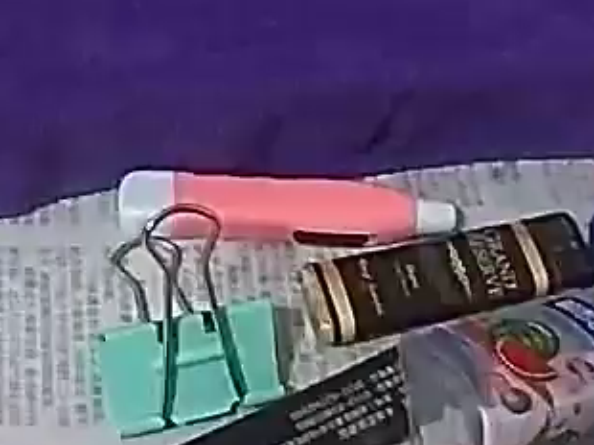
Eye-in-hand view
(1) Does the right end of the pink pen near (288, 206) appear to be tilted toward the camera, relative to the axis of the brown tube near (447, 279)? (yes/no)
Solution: Yes.
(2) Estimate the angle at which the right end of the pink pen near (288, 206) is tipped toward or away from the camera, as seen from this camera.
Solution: Away from the camera by 7°.
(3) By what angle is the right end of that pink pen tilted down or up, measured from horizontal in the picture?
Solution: Down by 7°.
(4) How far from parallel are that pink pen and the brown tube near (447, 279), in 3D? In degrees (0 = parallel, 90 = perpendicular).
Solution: 20°.
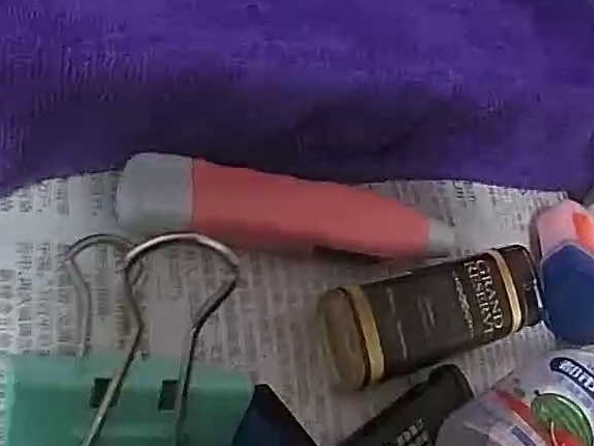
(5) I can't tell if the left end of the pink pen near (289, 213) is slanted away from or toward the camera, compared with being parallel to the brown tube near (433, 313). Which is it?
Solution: Away from the camera.
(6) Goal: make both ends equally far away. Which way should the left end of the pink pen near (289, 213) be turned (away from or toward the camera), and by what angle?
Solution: Turn it away from the camera by 28°.
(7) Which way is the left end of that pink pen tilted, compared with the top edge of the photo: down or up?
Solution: Up.
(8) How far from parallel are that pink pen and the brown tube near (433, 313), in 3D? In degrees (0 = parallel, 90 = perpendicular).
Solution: 19°.
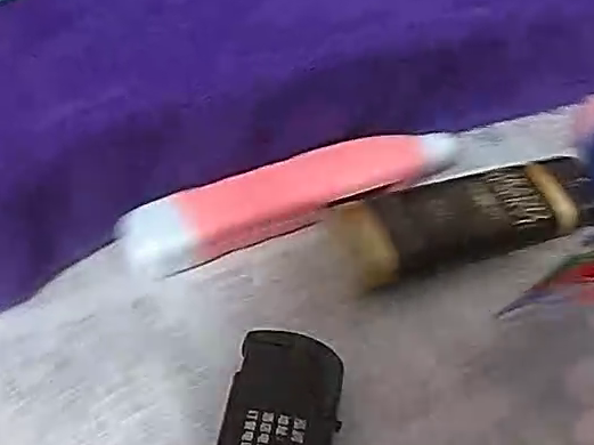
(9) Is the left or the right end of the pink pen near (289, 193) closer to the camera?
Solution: The left end.
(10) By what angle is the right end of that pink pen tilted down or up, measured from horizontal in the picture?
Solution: Up by 20°.
